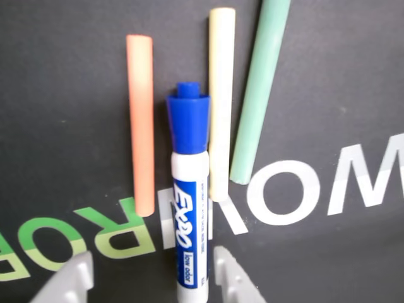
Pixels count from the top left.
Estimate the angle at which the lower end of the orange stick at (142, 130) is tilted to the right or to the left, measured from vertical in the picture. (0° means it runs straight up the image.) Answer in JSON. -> {"direction": "right", "degrees": 2}
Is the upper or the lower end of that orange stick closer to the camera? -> upper
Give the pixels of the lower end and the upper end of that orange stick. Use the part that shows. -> (145, 216) and (138, 35)
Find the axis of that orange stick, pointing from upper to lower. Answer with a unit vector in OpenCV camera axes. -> (-0.07, 0.93, 0.37)
